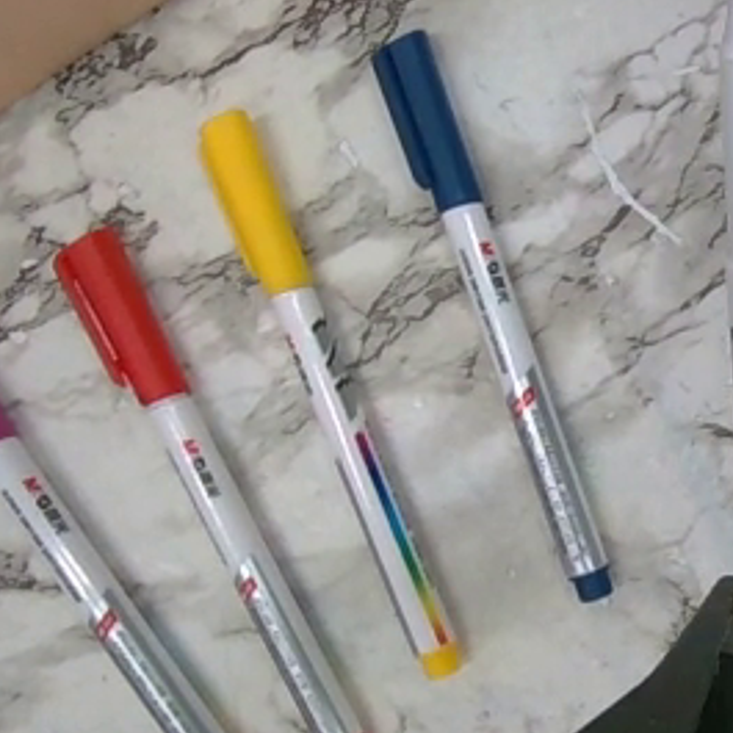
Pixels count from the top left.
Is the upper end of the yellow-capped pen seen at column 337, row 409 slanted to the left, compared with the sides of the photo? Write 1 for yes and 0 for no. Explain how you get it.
Ends: upper column 217, row 115; lower column 447, row 675
Result: 1
